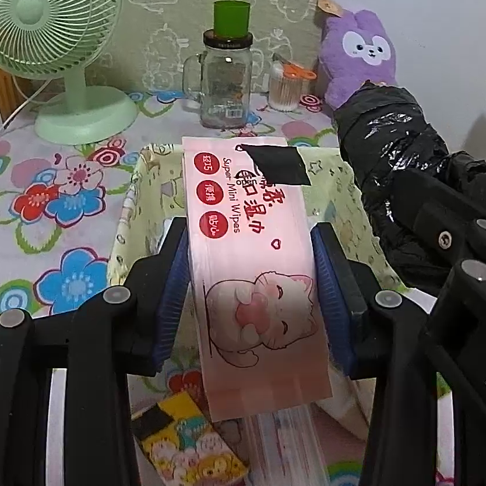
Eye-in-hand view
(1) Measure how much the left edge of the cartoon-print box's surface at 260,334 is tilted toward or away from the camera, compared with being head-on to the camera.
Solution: 15 degrees toward.
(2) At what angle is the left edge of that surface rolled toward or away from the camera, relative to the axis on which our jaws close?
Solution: 12 degrees toward.
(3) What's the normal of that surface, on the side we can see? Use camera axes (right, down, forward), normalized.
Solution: x=0.20, y=-0.10, z=-0.97
